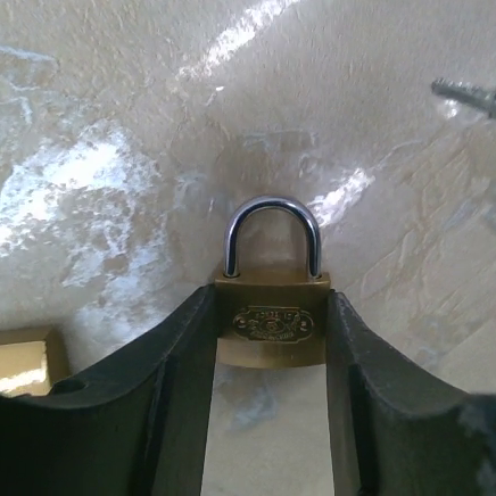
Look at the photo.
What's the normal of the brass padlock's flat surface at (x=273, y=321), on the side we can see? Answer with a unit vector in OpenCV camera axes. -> (-0.10, 0.25, -0.96)
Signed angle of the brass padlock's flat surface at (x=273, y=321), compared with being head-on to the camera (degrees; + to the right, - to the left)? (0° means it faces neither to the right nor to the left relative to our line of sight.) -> -3
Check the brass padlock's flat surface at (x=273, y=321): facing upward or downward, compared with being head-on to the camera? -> down
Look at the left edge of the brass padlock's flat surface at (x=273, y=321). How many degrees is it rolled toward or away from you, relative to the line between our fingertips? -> 0°
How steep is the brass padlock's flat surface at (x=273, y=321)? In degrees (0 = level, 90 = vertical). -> 8°
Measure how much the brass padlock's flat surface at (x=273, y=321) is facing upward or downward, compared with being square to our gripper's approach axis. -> up by 37°
